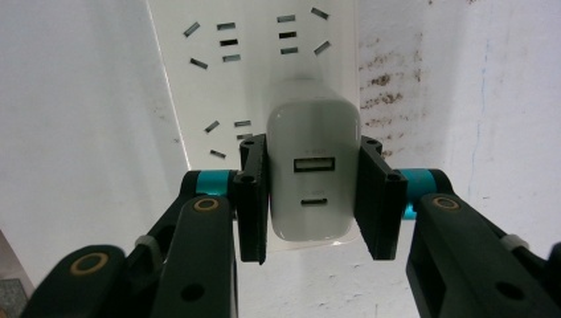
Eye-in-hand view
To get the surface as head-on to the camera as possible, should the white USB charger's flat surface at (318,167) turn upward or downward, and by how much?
Turn it upward by 20 degrees.
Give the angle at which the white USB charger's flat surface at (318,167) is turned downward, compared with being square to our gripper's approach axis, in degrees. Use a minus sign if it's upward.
1
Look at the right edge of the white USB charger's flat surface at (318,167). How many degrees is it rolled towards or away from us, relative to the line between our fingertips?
Away from us by 2 degrees.
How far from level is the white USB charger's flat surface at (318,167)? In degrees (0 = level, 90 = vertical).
4 degrees.
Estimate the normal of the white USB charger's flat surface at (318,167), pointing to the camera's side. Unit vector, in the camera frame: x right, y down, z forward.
x=0.04, y=0.31, z=-0.95
